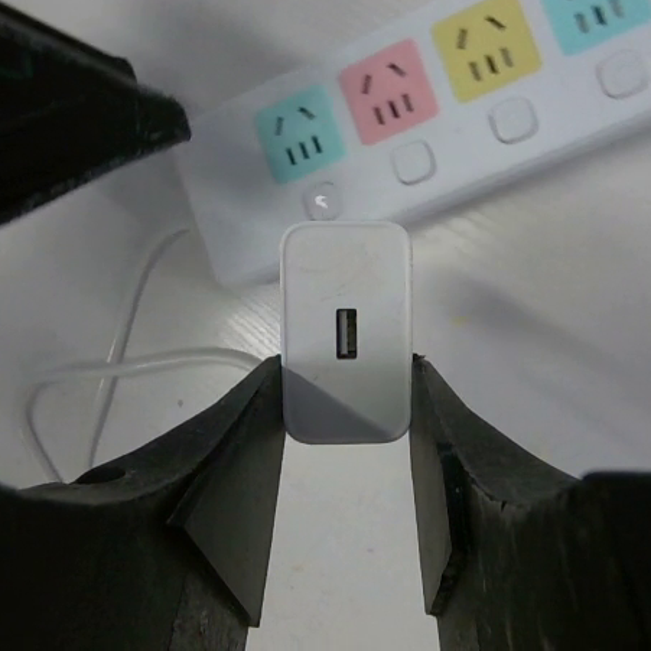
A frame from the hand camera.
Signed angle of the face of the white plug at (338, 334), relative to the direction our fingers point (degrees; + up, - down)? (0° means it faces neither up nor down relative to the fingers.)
43
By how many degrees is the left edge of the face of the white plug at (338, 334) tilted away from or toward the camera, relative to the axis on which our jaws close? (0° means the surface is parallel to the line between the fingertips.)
2 degrees toward.
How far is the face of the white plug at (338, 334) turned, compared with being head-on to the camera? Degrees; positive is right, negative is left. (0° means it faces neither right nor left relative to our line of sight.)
-1
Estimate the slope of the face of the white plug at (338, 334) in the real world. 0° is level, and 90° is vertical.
18 degrees.
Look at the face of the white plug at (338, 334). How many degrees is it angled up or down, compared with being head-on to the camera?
10 degrees down.
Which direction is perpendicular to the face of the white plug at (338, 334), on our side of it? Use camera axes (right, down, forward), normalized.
(-0.04, 0.16, -0.99)
